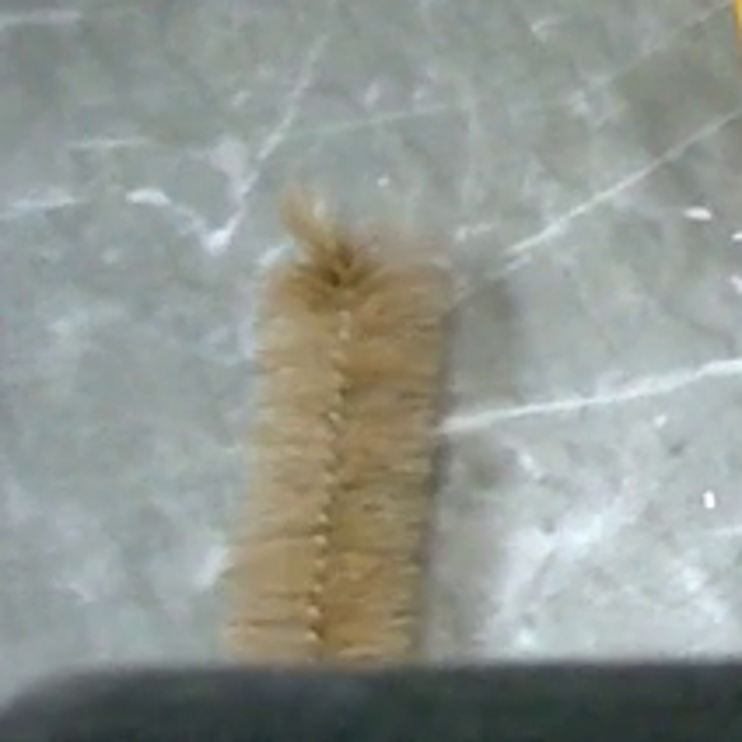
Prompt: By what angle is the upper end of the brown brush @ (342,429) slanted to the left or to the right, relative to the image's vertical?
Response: right by 7 deg

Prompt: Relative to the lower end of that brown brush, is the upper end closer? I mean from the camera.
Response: no

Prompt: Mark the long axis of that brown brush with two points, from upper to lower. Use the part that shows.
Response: (370,203) and (313,665)

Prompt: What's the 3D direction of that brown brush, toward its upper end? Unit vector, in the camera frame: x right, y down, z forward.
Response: (0.07, -0.98, 0.18)

